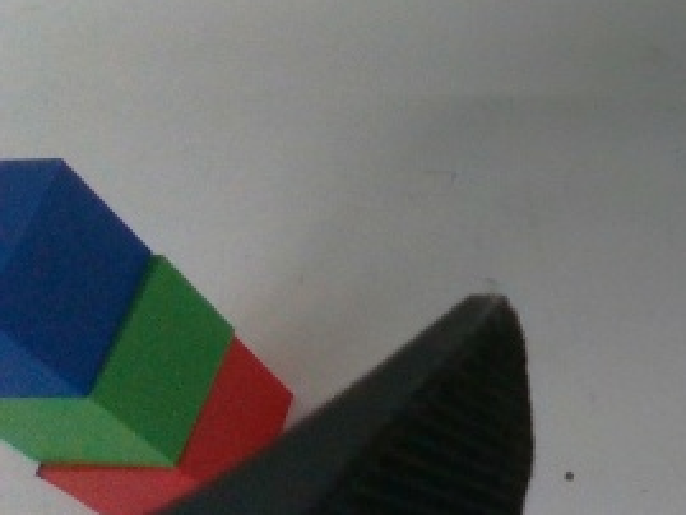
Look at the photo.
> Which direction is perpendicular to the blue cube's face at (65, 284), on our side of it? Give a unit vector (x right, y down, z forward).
(0.85, 0.01, -0.52)
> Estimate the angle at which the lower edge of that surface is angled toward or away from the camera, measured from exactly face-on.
2 degrees away from the camera
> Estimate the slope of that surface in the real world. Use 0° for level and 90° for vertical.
84 degrees
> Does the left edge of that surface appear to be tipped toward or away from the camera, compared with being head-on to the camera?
toward the camera
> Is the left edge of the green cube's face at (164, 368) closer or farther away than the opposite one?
closer
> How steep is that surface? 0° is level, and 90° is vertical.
86 degrees
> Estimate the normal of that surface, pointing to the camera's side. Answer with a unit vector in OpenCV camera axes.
(0.85, 0.05, -0.52)
